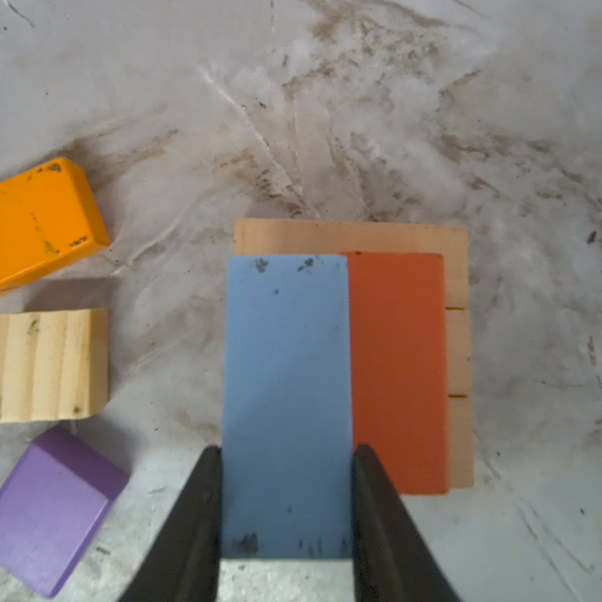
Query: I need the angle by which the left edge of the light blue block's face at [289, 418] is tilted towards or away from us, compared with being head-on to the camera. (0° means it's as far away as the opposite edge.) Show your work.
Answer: Normal (right, down, forward): [0.03, -0.10, -0.99]
Result: 0°
